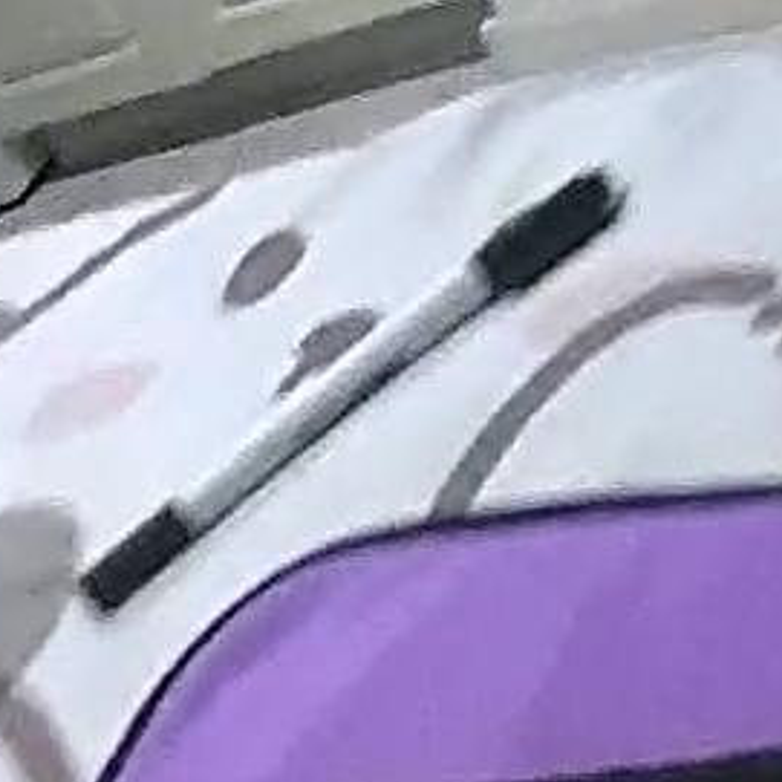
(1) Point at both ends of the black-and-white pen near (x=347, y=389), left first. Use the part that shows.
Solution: (x=87, y=602) and (x=615, y=183)
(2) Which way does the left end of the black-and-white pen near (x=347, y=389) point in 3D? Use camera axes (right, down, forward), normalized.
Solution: (-0.79, 0.61, -0.06)
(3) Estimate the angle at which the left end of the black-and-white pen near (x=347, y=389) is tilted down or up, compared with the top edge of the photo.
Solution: 38° down.
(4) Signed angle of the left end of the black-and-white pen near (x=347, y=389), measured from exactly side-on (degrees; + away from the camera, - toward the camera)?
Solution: -3
